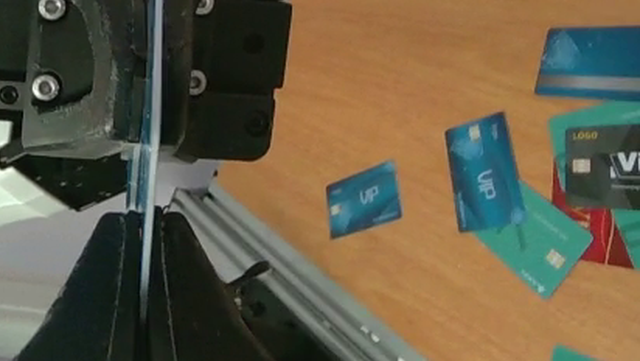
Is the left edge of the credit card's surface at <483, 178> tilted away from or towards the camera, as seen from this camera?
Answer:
away
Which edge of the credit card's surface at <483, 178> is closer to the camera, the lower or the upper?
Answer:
lower
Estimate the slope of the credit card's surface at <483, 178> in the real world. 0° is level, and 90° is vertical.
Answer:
0°
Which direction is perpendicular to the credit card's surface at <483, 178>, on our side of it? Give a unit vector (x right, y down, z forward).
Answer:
[-0.73, -0.22, -0.65]
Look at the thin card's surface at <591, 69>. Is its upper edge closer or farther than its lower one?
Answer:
farther
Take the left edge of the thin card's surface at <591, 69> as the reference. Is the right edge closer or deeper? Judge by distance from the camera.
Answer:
closer
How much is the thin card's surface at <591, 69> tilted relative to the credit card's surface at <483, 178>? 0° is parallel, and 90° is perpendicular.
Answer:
0°
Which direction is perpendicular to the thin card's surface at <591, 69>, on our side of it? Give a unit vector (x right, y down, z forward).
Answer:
[-0.73, -0.21, -0.65]
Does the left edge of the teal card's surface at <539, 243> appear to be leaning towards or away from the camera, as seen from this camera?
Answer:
away
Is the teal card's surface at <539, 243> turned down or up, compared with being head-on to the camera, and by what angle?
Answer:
10° up
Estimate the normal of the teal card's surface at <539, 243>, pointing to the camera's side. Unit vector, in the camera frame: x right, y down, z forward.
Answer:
[-0.73, -0.22, -0.65]
